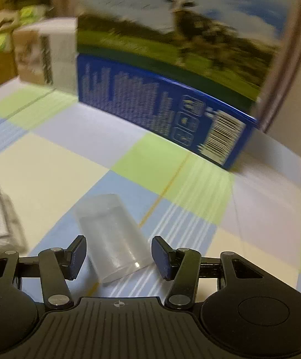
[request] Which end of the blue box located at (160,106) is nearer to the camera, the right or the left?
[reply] The right end
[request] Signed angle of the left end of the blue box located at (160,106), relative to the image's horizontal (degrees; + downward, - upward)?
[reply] -24
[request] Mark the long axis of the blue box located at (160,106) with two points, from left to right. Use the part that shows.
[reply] (71,74) and (243,151)
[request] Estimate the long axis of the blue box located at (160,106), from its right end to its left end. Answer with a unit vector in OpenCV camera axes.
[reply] [-0.86, -0.48, 0.15]
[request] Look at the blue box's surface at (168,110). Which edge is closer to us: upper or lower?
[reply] The upper edge
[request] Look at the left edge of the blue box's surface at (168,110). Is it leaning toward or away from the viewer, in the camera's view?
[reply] Away from the viewer
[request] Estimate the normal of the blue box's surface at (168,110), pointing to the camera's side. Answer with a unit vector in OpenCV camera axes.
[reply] [-0.45, 0.60, -0.67]
